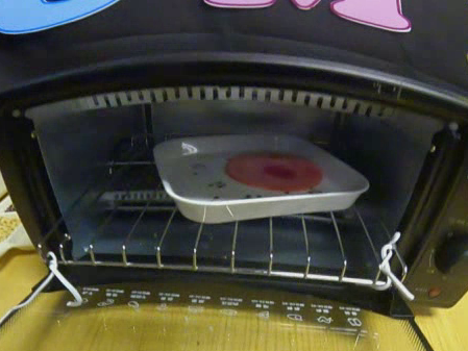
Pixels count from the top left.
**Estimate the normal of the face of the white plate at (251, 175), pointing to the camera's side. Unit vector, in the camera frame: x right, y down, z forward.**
x=0.00, y=-0.89, z=-0.46

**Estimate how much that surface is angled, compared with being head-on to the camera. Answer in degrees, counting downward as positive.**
-63

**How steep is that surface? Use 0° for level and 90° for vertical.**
2 deg

